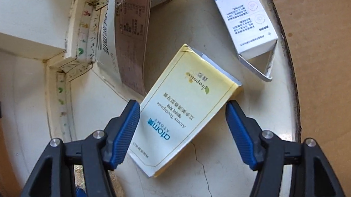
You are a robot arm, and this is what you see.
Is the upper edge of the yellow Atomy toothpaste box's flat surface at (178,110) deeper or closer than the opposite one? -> closer
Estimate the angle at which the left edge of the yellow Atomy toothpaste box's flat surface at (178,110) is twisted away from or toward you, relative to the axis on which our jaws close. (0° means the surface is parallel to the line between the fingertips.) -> away by 18°
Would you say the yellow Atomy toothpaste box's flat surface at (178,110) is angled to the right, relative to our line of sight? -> no
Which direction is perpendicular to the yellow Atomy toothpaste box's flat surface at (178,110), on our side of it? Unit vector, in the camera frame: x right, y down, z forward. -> [-0.35, 0.17, -0.92]
